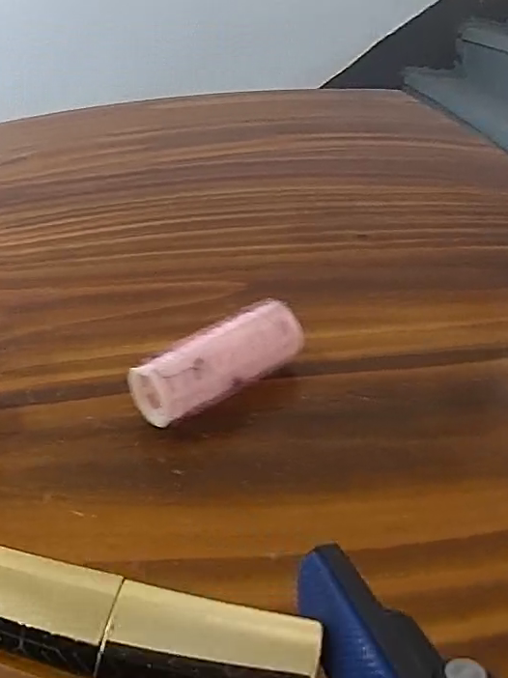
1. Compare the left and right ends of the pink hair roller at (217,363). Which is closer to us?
Left
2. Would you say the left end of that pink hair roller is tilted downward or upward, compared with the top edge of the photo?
Down
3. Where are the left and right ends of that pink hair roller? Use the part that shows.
(136,406) and (297,320)
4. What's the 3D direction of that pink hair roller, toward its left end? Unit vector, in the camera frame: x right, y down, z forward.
[-0.75, 0.40, -0.53]
